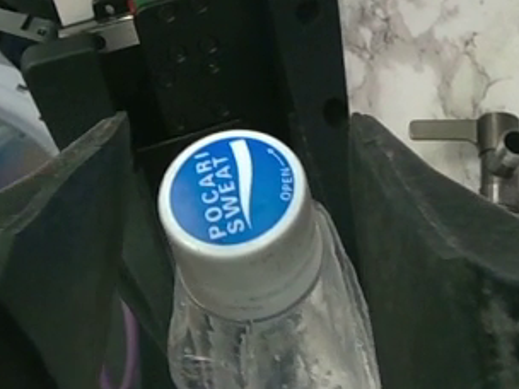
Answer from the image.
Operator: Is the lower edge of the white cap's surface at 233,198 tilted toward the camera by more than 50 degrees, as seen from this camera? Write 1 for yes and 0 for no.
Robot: 0
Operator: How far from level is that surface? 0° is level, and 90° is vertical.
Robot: 23 degrees
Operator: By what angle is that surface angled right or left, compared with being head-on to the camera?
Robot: Left by 15 degrees
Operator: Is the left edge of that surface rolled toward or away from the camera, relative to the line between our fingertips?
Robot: Away
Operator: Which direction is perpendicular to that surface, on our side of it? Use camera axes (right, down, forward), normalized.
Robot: x=-0.20, y=-0.46, z=-0.86
